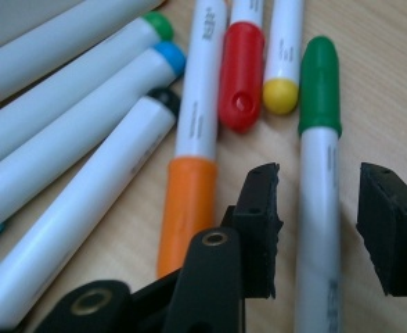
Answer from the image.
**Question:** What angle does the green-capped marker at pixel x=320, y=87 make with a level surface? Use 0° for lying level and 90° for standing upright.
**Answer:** 1 degree

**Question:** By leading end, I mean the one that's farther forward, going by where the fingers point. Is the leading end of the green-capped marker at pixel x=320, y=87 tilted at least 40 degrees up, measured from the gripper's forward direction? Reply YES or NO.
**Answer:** YES

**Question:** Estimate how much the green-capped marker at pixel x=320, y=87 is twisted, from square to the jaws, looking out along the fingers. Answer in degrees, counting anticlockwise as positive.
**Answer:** -3

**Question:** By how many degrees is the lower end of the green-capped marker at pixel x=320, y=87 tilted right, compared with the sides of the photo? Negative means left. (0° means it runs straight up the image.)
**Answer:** -1

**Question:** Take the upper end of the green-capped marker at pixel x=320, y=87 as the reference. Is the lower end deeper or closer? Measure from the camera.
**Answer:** closer

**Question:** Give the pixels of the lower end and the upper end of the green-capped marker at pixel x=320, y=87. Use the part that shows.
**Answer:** x=319, y=135 and x=321, y=36

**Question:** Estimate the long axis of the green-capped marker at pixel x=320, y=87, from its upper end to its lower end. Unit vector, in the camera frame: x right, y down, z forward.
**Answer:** (-0.15, 0.92, -0.35)

